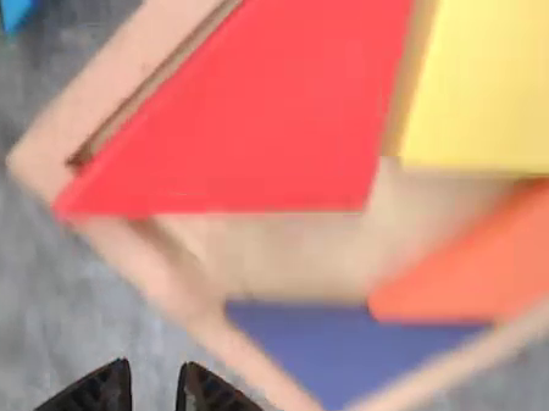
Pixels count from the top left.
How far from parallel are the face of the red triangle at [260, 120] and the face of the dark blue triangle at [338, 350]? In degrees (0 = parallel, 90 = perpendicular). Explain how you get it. Normal (right, down, forward): x=0.17, y=0.40, z=-0.90
Other normal: x=0.15, y=0.40, z=-0.90
Result: 1 deg
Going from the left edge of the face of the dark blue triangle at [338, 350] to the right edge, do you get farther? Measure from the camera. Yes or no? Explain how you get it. Normal (right, down, forward): x=0.15, y=0.40, z=-0.90
Result: Yes
